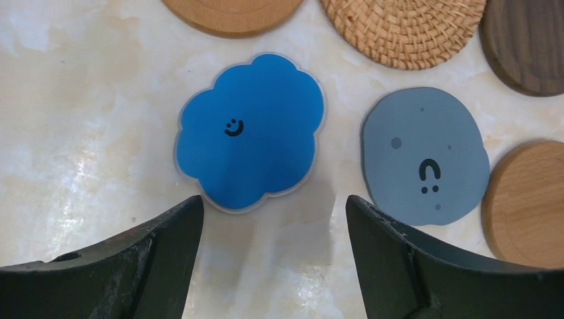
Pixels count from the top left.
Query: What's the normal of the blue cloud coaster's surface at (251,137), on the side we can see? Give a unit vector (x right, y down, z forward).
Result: x=0.16, y=0.00, z=-0.99
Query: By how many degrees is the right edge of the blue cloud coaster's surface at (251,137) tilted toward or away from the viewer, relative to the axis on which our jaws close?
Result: 9° away
